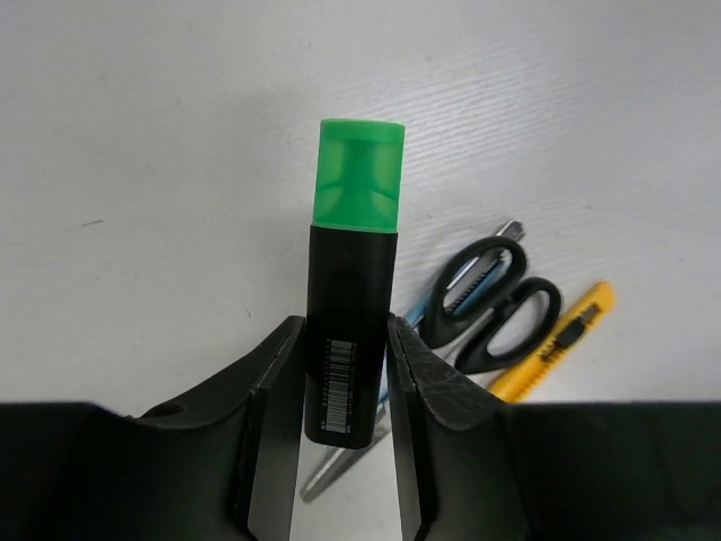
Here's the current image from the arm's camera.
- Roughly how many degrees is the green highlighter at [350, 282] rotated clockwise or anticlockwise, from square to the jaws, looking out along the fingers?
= 6 degrees clockwise
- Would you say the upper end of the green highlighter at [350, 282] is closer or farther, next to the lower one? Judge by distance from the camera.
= closer
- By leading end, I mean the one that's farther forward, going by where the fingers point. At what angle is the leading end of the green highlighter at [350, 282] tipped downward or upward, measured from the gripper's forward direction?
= 50 degrees up
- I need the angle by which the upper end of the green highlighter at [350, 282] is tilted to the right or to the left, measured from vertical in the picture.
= 4 degrees right
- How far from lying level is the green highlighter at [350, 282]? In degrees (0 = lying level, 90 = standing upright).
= 8 degrees
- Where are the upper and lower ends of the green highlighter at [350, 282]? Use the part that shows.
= [361, 120] and [340, 447]
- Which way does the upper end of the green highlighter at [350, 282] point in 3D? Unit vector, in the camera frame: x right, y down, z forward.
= x=0.07, y=-0.98, z=-0.17
